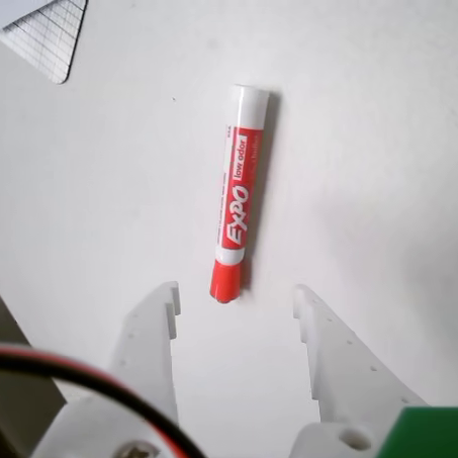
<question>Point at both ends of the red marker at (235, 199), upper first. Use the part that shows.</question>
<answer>(250, 87) and (221, 302)</answer>
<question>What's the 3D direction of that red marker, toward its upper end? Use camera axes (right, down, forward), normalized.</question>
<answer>(0.12, -0.90, -0.41)</answer>
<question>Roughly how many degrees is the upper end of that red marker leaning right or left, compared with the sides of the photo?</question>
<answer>8 degrees right</answer>
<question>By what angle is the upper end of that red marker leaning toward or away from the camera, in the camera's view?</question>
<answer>21 degrees toward</answer>
